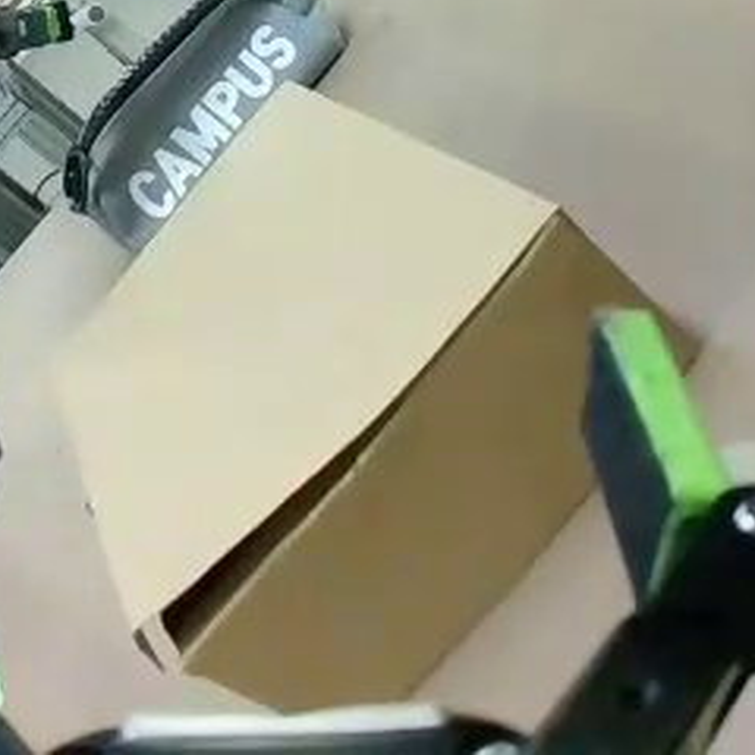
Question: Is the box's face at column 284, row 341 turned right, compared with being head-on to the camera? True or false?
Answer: false

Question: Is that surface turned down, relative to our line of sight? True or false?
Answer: false

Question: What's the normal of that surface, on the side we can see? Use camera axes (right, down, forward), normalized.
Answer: (-0.64, -0.54, -0.55)

